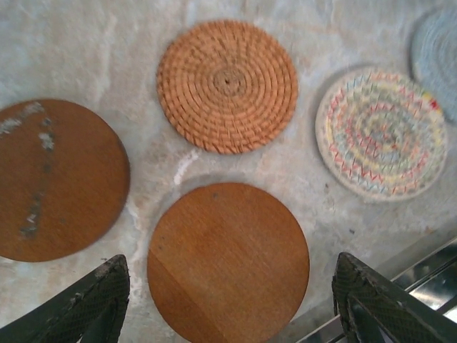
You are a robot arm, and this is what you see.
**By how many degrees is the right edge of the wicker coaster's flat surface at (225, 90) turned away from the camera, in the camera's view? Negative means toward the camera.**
6

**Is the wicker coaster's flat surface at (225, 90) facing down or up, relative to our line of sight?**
Up

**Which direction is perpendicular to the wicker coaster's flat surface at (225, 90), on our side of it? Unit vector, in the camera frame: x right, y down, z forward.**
[0.10, -0.16, -0.98]

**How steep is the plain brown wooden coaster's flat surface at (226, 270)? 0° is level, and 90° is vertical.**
2 degrees

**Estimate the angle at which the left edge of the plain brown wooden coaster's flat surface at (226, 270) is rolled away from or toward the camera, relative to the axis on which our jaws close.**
6 degrees toward

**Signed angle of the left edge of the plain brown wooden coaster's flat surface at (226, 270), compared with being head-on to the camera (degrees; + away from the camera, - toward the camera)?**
-5

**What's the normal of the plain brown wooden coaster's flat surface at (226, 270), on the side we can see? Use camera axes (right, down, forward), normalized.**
[0.09, -0.16, -0.98]

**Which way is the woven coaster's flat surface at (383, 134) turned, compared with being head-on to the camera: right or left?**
Right

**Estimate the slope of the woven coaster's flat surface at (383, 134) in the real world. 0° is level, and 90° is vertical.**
3 degrees

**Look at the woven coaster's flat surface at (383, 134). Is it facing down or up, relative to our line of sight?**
Up

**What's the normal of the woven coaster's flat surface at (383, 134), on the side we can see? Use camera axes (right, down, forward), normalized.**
[0.08, -0.16, -0.98]

